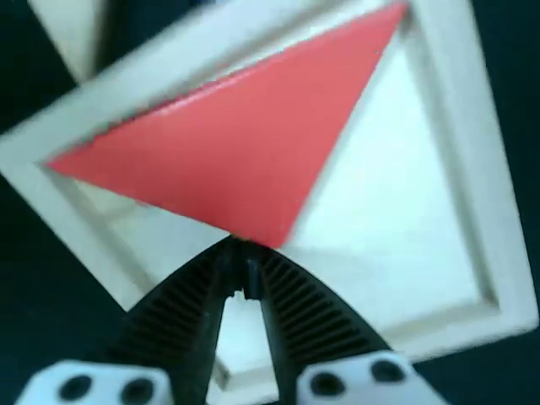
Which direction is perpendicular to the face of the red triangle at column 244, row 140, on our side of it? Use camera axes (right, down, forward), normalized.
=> [0.02, 0.48, -0.88]
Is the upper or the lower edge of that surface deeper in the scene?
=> Lower
